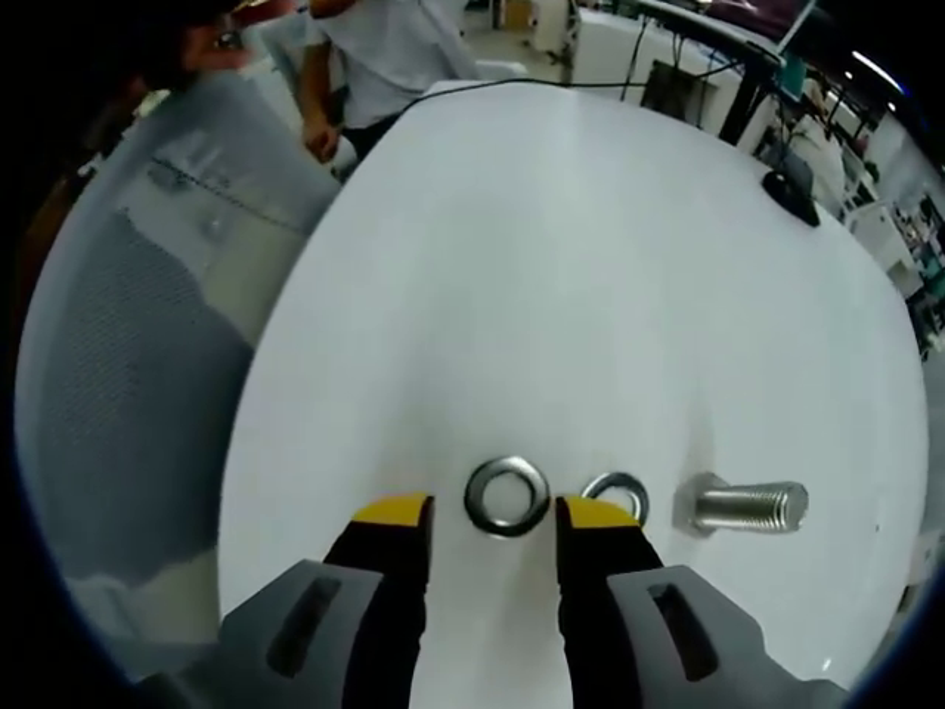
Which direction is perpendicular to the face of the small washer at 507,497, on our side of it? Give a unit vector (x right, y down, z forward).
[-0.06, -0.35, -0.93]
